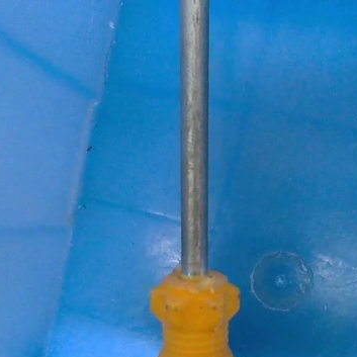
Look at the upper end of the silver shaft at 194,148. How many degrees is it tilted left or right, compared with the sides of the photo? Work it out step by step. Ends: upper 195,0; lower 193,275
Result: 0 degrees
